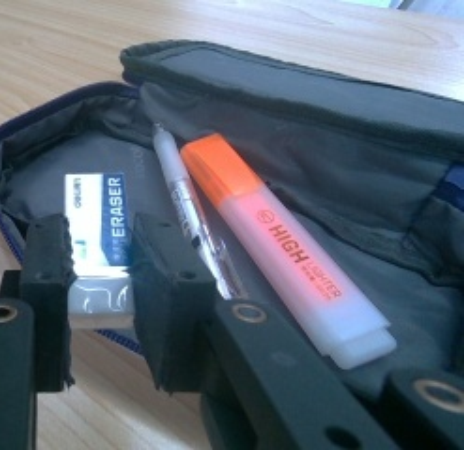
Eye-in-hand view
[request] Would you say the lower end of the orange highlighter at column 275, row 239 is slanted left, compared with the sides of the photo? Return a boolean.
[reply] False
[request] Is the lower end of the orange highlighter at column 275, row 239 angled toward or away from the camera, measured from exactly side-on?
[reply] Toward the camera
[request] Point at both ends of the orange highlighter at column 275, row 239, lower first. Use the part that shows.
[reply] column 373, row 360 and column 194, row 139
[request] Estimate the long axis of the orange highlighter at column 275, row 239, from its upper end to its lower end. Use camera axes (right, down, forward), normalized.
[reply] x=0.51, y=0.74, z=-0.44
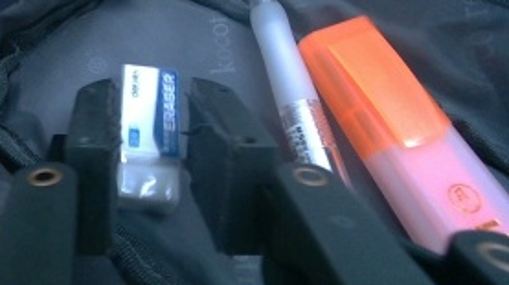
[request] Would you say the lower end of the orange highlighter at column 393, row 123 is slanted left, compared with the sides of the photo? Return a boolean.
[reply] False
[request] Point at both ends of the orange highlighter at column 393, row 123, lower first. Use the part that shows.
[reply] column 475, row 243 and column 327, row 24
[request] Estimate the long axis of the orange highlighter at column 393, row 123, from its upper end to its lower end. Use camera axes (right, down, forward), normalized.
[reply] x=0.41, y=0.89, z=-0.20
